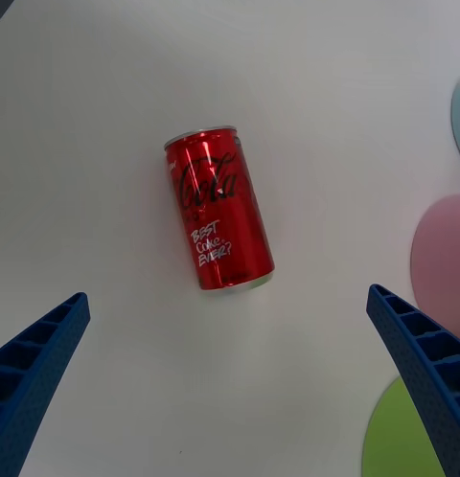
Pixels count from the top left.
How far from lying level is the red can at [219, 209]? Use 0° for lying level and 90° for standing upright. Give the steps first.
Ends: upper [200, 129]; lower [238, 291]
Axis, lower to upper (right, down, forward): x=-0.23, y=-0.97, z=-0.02
Up: x=0.35, y=-0.04, z=-0.94
Result: 1 degree
